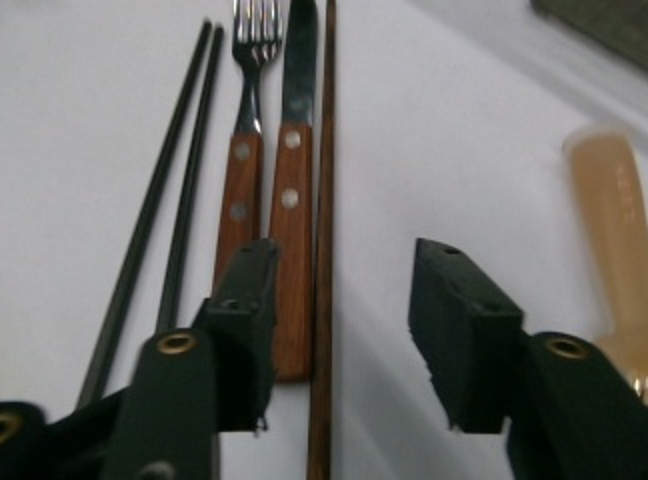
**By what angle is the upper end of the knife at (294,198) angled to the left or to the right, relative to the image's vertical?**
Right by 1 degree

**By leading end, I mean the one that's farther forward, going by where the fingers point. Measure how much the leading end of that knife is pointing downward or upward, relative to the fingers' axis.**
Up by 41 degrees

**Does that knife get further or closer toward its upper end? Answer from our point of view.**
Further

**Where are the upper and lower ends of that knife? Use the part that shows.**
(298,0) and (289,381)

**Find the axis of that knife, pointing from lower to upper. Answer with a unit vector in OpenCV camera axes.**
[-0.02, -0.86, 0.51]

